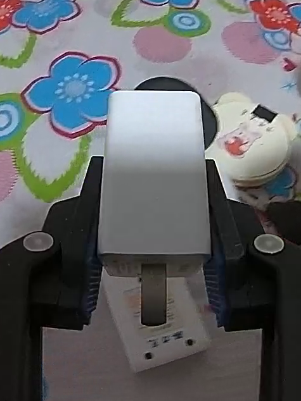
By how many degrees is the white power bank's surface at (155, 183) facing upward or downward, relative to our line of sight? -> 24° up
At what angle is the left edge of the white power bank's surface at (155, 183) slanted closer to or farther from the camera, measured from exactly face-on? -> 1° closer
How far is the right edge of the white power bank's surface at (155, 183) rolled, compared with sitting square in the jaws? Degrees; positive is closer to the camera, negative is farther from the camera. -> 0
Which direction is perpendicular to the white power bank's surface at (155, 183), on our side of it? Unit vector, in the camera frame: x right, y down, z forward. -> x=0.01, y=-0.37, z=-0.93
